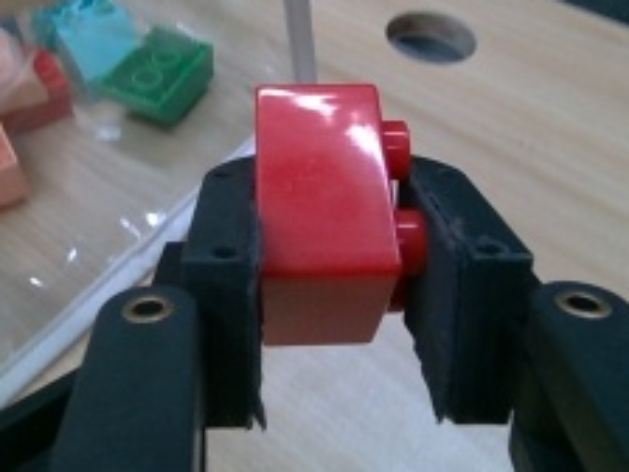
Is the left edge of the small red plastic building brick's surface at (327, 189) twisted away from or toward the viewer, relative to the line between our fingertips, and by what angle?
Away from the viewer by 1 deg
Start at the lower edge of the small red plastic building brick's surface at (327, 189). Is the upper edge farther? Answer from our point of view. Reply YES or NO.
YES
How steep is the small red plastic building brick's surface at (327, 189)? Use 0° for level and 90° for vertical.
10 deg
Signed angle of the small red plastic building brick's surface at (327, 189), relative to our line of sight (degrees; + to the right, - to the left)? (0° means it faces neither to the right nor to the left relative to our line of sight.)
4
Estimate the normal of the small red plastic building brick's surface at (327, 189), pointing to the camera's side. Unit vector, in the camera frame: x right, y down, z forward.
[0.04, -0.45, -0.89]
